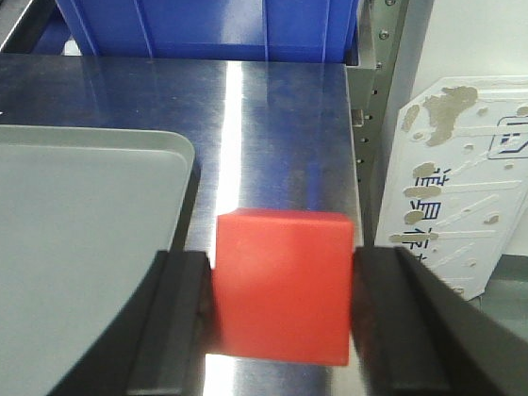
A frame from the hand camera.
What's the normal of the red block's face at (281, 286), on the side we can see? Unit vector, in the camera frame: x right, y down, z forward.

[-0.10, 0.15, -0.98]

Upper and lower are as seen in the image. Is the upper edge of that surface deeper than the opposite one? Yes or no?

no

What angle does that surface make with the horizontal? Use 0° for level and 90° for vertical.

53°

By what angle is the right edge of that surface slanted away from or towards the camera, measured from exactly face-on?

4° towards

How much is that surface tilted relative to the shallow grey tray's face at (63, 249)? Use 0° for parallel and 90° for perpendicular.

51°

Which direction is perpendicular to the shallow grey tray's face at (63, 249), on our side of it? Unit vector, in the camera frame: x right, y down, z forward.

[-0.02, -0.67, -0.75]

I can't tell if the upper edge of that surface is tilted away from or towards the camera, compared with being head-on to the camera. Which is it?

away

